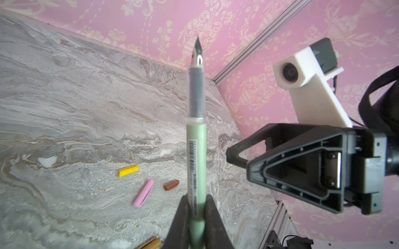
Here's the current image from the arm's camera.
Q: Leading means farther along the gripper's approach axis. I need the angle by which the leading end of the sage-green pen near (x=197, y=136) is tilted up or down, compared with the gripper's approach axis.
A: up by 69°
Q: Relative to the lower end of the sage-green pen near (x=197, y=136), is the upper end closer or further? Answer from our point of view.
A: closer
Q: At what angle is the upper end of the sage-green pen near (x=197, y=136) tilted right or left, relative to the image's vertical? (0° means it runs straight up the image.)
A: left by 1°
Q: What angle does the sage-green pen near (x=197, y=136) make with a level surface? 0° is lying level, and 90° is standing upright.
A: 33°
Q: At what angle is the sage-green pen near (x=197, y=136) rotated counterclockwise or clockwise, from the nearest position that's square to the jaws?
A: 0°
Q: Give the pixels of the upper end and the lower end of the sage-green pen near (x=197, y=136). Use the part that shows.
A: (x=196, y=37) and (x=198, y=248)
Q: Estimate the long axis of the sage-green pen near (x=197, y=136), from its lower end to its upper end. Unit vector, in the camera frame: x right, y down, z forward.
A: (-0.01, -0.99, -0.11)
